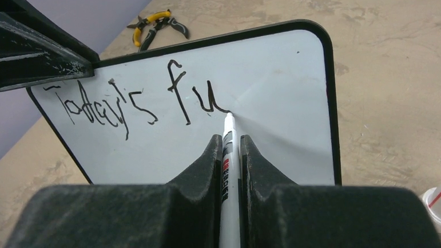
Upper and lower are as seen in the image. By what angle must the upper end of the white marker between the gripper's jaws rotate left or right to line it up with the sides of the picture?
0°
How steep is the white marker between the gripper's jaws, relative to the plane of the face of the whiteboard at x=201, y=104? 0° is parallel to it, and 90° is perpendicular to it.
71°
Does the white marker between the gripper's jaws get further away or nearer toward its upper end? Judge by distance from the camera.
Further away
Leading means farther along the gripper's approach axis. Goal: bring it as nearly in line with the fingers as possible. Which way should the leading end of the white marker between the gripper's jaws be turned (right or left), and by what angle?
Turn it 1° right
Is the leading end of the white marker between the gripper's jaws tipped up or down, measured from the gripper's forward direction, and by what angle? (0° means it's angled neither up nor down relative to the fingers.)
26° down
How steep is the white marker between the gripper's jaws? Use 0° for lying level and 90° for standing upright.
32°
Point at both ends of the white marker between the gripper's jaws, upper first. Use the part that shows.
x=230, y=113 and x=231, y=247
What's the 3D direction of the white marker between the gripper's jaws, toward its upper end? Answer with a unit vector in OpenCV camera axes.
[0.04, -0.39, 0.92]
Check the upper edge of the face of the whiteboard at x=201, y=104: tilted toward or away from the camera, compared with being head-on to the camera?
Toward
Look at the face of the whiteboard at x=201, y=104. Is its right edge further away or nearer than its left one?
Nearer
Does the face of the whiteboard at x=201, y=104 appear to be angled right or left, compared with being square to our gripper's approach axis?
Left
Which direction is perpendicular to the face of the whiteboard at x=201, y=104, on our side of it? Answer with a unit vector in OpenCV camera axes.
[-0.32, 0.52, -0.79]
